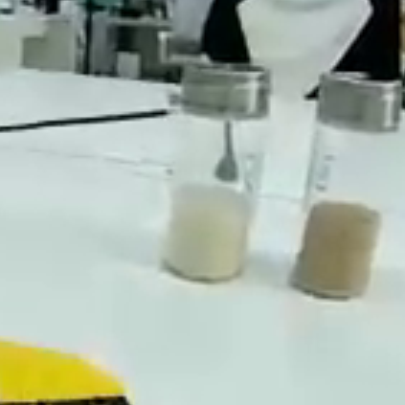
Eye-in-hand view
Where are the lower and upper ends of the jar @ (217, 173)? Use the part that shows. (199, 280) and (227, 64)
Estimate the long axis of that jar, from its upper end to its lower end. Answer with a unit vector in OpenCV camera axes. [-0.12, 0.95, 0.29]
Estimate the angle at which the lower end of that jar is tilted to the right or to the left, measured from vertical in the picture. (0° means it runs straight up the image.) 7° left
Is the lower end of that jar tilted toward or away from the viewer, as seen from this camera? Away
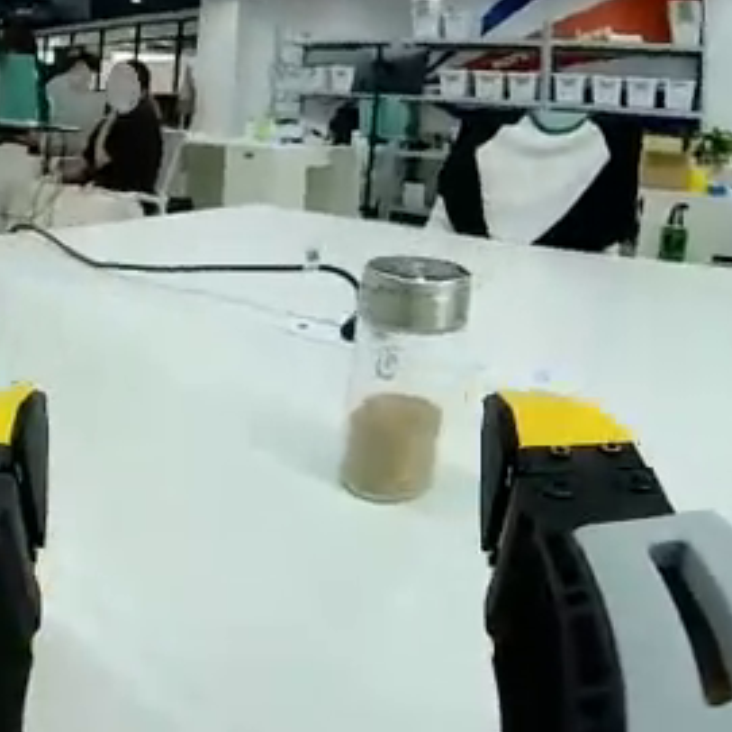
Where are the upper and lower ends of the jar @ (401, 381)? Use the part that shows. (418, 258) and (378, 502)
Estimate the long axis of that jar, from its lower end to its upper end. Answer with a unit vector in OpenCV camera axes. [0.11, -0.92, -0.38]
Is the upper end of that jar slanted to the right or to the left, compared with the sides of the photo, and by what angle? 9° right
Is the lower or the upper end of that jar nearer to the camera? Upper
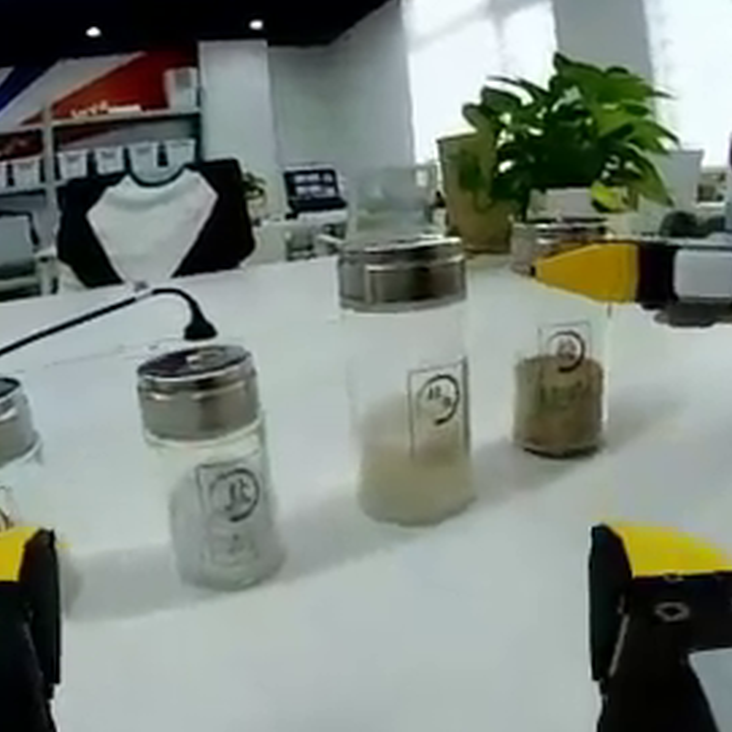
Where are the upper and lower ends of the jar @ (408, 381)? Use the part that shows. (392, 238) and (420, 523)
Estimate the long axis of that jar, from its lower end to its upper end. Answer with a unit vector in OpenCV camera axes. [-0.11, -0.96, -0.26]
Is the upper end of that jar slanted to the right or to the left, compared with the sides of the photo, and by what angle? 6° left
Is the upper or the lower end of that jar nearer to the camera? Upper
